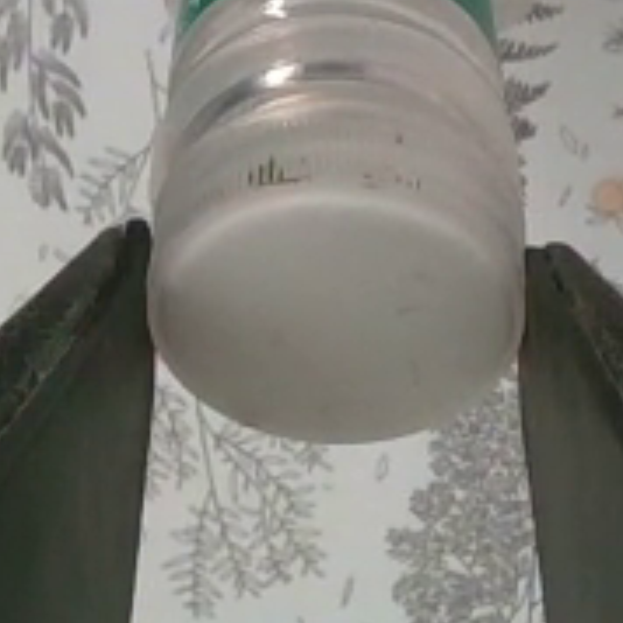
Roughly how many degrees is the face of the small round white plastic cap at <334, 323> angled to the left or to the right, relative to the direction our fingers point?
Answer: 2° right
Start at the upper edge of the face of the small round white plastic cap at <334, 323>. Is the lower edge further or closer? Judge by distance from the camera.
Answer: further
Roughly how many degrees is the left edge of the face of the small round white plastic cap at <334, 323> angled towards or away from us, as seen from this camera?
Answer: 2° towards
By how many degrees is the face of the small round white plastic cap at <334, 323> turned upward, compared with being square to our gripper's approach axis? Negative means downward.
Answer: 13
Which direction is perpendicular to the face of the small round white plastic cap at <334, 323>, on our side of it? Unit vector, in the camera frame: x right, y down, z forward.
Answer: [0.01, 0.72, -0.69]
